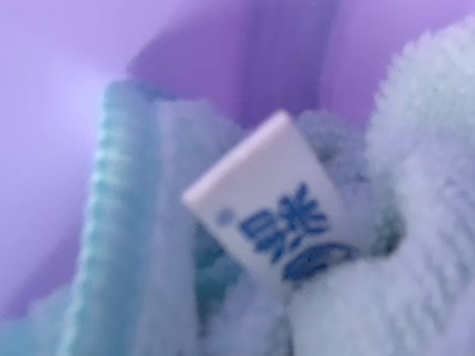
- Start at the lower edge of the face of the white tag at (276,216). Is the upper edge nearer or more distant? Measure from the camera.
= Nearer
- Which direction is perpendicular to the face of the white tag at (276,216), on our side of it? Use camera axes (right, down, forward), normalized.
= [0.06, 0.48, -0.88]
